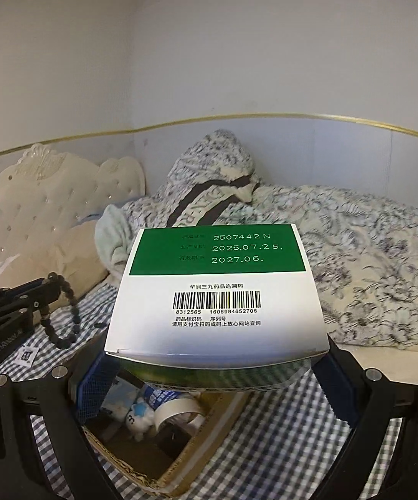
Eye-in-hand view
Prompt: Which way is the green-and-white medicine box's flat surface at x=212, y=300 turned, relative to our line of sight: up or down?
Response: Up

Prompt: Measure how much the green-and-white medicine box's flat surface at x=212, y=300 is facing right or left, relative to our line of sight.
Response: Left by 3 degrees

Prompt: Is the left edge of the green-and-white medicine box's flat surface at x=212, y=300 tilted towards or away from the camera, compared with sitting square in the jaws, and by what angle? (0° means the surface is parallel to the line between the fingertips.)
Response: Away from the camera by 2 degrees

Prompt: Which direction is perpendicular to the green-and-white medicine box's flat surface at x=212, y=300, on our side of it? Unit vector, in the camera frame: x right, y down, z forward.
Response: (-0.05, -0.67, -0.74)

